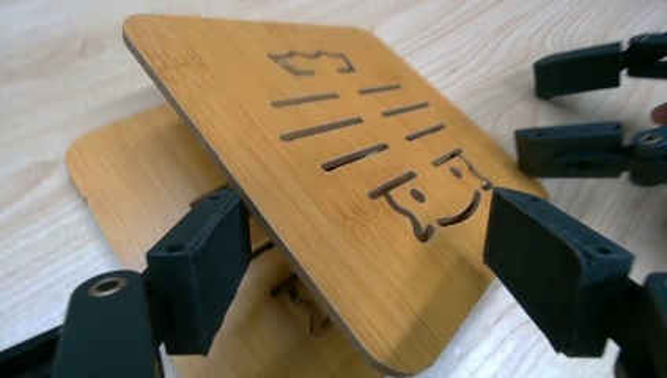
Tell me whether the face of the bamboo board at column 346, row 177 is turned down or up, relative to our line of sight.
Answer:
up
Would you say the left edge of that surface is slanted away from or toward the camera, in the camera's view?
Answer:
toward the camera
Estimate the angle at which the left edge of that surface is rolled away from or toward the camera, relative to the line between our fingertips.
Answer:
22 deg toward the camera
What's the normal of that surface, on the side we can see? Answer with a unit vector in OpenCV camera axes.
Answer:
x=0.38, y=-0.58, z=-0.72
